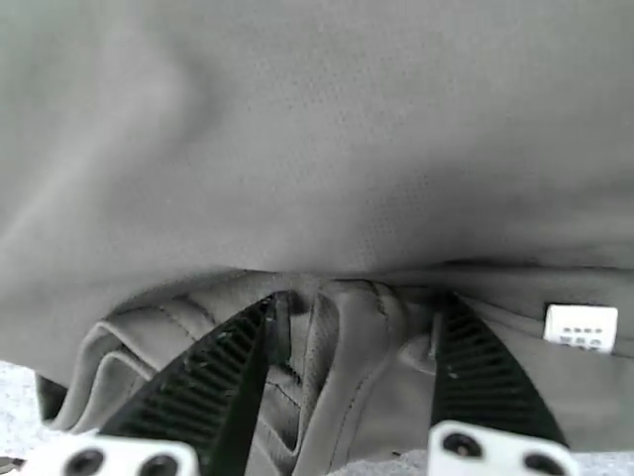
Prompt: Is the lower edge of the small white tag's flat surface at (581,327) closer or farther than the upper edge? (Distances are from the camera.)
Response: farther

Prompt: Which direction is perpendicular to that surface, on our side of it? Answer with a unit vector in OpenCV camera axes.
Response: x=-0.07, y=0.43, z=-0.90

